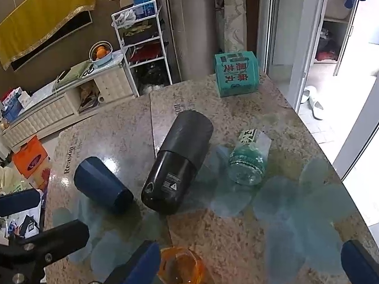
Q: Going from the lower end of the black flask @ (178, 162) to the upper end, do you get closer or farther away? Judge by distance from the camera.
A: farther away
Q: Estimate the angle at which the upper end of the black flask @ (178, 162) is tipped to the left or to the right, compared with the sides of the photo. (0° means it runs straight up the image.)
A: to the right by 24 deg
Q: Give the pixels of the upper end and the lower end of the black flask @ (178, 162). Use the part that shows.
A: (201, 114) and (157, 211)
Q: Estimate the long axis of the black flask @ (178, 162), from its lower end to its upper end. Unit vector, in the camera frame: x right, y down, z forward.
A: [0.37, -0.79, 0.49]
